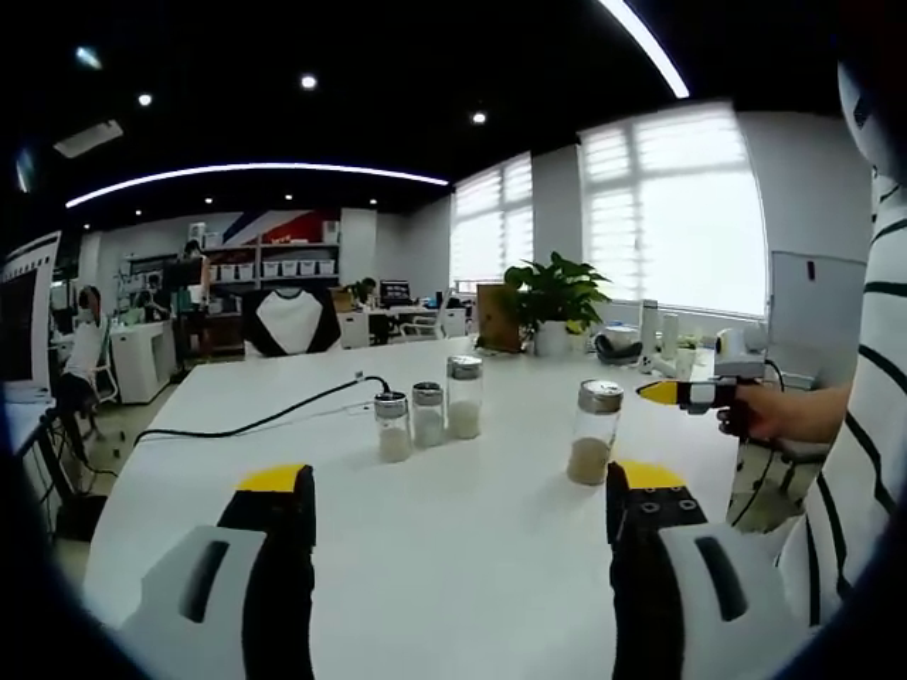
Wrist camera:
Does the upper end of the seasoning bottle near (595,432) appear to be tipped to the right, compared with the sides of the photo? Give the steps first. Ends: upper (603,381); lower (584,483)
Result: Yes
